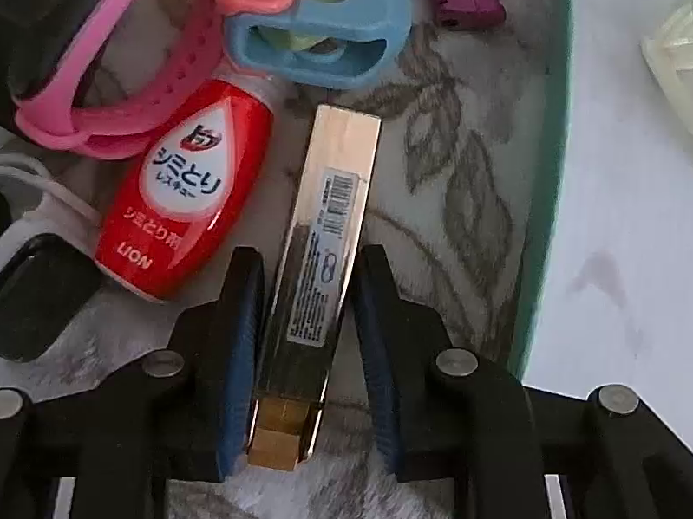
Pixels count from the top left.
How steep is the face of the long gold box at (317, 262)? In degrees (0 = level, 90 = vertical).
6 deg.

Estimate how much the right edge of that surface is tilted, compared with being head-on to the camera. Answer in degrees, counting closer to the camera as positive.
-1

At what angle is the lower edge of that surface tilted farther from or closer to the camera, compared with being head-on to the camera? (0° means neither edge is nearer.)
0 deg.

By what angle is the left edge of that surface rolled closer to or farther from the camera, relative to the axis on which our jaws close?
Farther from the camera by 1 deg.

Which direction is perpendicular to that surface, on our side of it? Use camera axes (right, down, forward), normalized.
(0.07, 0.00, -1.00)

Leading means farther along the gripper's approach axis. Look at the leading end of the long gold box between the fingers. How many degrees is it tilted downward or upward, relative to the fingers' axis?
Upward by 61 deg.

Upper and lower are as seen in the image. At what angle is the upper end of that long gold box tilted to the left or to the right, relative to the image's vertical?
To the right by 12 deg.

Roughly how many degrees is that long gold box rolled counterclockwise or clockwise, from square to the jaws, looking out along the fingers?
Clockwise by 14 deg.

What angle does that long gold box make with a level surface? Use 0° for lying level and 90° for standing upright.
2 deg.

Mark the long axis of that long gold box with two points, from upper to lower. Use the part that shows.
(349, 110) and (271, 469)

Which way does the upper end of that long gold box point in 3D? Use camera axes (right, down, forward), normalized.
(0.20, -0.98, 0.01)

